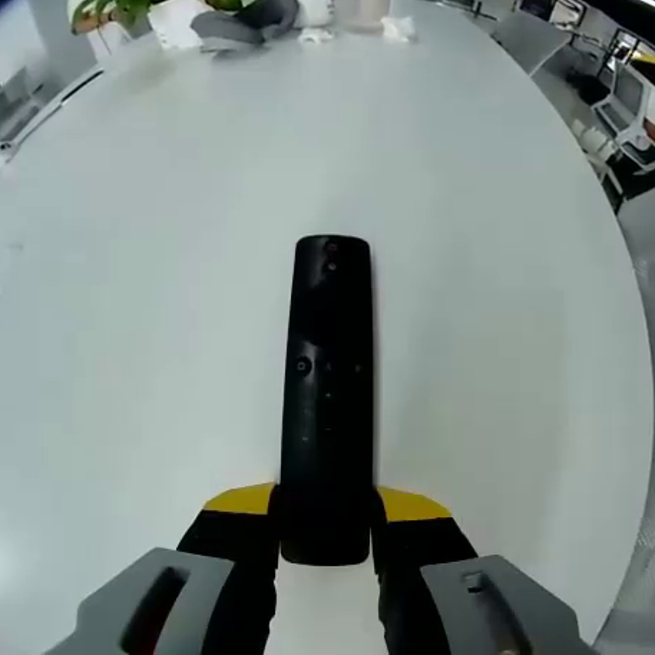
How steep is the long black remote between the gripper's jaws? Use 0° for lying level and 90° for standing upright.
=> 1°.
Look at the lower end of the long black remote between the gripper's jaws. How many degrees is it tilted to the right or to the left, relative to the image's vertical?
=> 1° left.
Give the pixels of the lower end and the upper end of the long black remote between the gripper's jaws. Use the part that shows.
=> (324,565) and (331,235)
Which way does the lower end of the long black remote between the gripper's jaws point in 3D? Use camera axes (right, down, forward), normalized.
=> x=-0.02, y=0.95, z=-0.31
